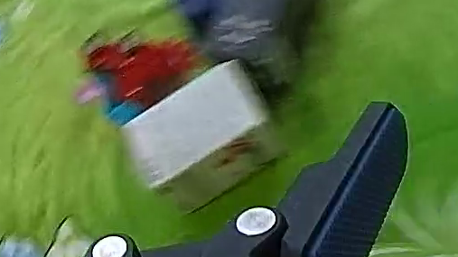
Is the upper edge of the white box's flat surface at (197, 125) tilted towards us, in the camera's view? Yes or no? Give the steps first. Normal (right, down, forward): [-0.32, -0.40, -0.86]
Result: No.
